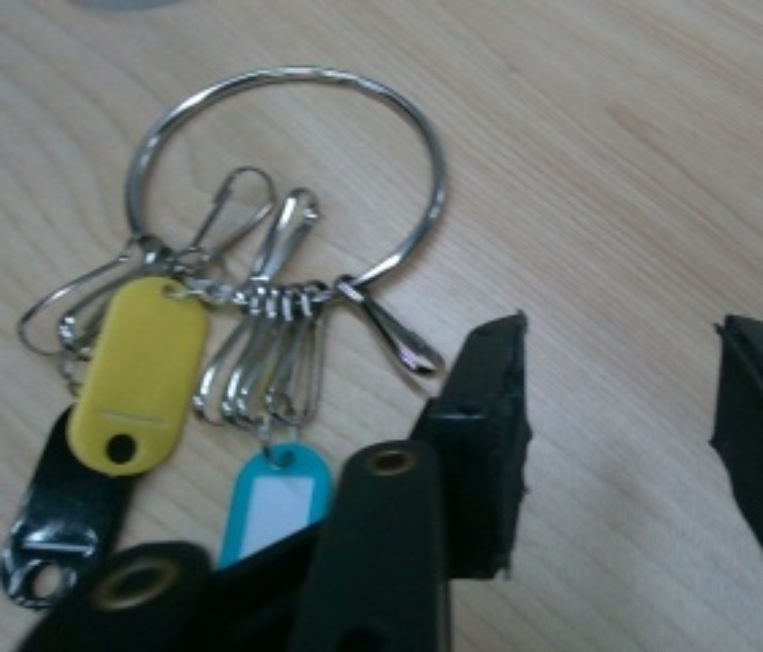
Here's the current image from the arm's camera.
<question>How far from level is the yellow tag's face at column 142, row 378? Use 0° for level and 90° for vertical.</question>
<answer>43°</answer>
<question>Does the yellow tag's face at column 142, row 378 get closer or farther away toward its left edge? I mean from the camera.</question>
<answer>closer</answer>
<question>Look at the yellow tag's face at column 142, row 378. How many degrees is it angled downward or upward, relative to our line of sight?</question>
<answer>11° up</answer>
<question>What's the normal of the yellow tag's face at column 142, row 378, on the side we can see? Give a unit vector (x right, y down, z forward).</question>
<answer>x=0.53, y=-0.25, z=-0.81</answer>
